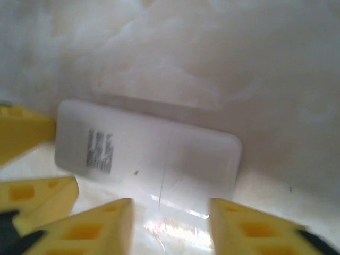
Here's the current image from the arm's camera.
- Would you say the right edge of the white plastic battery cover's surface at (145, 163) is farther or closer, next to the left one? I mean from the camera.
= closer
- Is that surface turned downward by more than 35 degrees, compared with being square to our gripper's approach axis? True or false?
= false
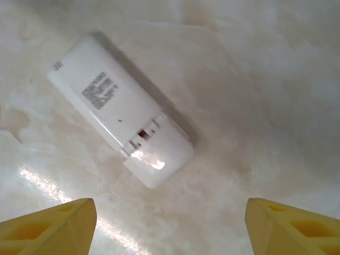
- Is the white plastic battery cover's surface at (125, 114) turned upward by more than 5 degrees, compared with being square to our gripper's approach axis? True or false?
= true
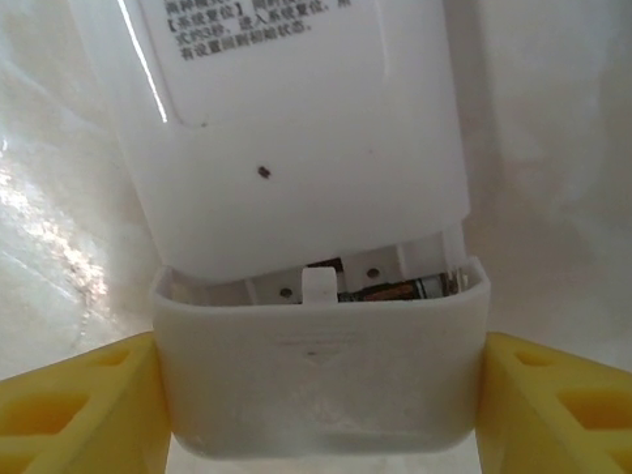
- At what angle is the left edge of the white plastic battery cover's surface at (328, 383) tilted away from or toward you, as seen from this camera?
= 2 degrees toward
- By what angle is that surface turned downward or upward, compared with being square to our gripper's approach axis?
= 8 degrees up
